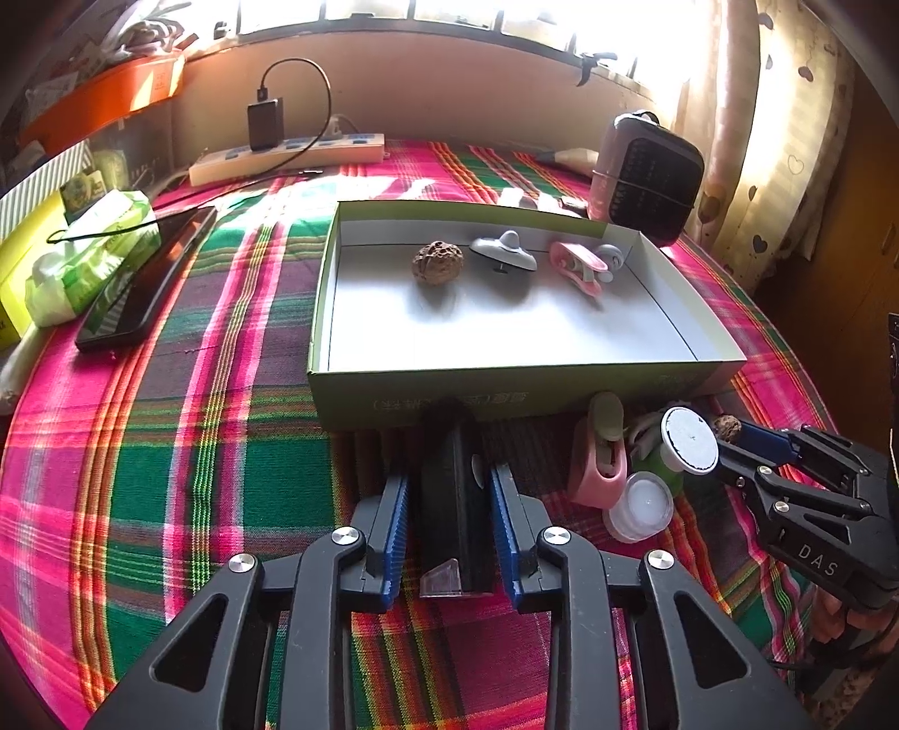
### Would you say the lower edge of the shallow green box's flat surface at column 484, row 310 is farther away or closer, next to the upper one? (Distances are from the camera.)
Closer.

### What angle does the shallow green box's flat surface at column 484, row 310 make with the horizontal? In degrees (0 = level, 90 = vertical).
1 deg.

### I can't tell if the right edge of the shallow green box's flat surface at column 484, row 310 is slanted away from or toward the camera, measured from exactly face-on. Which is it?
Away from the camera.

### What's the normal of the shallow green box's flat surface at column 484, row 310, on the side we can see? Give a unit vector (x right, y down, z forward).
[0.15, -0.63, -0.76]

